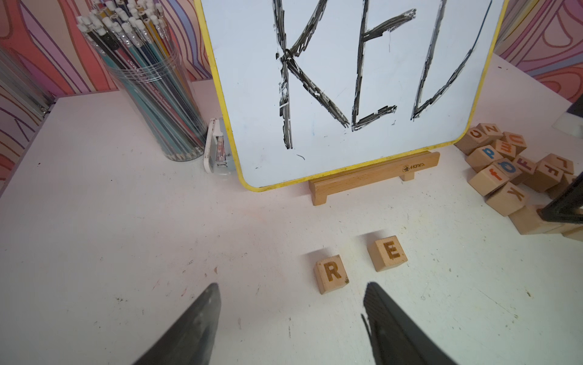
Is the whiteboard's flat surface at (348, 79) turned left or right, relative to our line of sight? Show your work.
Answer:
Normal (right, down, forward): (0.27, 0.47, -0.84)
Result: right
